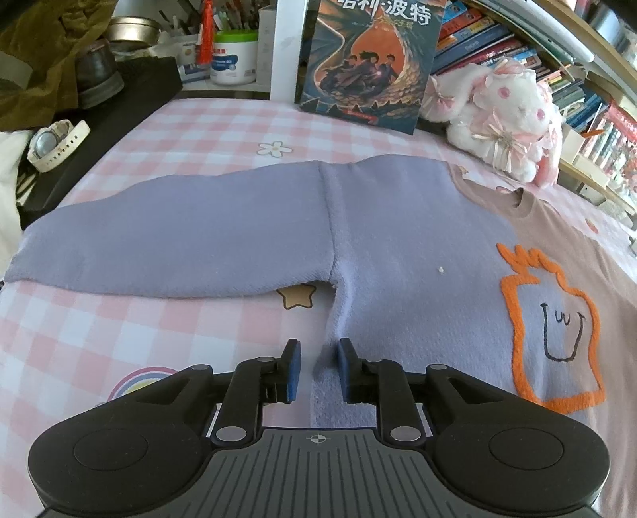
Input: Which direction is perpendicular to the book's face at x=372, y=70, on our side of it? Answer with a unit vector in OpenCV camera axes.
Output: (-0.27, 0.52, -0.81)
